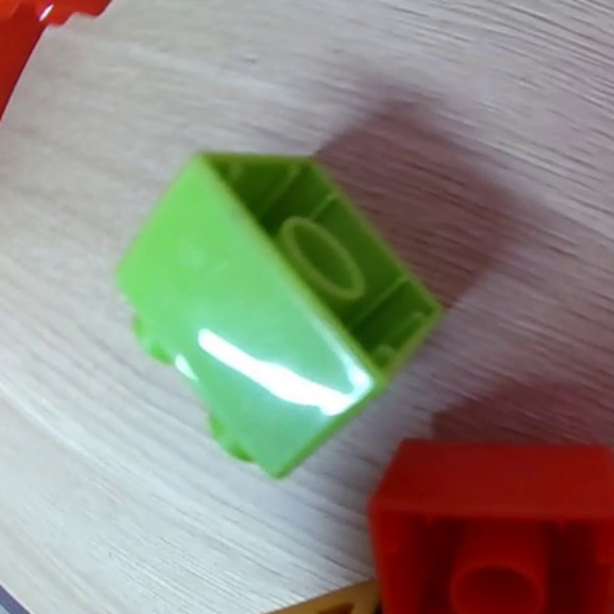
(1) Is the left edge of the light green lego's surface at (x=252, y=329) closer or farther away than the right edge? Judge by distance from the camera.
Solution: farther away
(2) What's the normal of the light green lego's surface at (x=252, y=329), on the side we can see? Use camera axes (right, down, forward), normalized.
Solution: x=-0.40, y=0.20, z=-0.89
